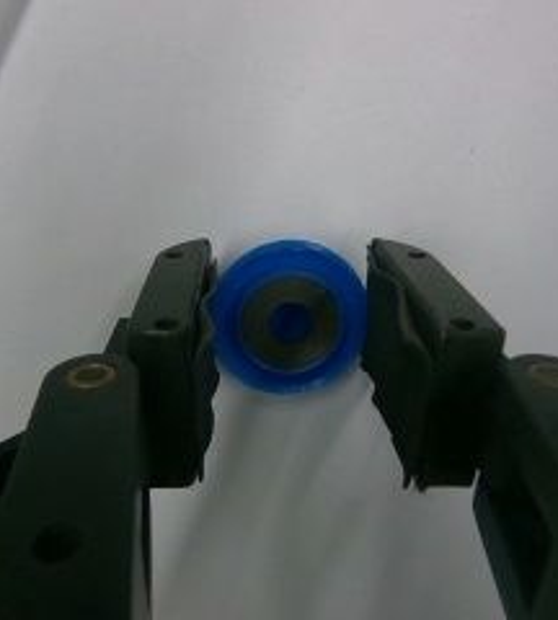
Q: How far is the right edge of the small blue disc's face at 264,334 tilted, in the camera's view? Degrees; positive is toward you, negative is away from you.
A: -4
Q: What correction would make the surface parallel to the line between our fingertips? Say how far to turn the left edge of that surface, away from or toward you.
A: turn it away from me by 2°
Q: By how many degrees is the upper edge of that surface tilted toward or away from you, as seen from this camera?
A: toward by 11°
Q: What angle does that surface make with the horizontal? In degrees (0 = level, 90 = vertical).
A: 9°
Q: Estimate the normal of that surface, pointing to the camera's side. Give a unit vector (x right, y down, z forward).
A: x=0.09, y=0.15, z=-0.99
